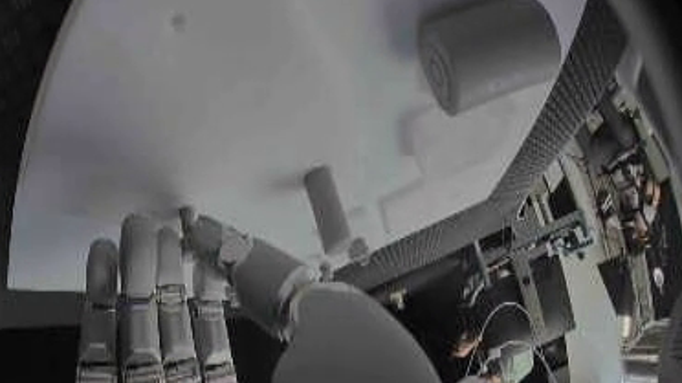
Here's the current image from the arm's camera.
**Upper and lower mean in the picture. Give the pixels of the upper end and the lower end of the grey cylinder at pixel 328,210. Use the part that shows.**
314,168 and 341,251

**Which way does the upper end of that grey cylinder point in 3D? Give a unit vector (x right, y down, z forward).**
[-0.35, -0.79, 0.51]

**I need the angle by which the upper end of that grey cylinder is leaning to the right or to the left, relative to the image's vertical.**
18° left

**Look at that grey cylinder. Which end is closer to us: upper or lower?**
Lower

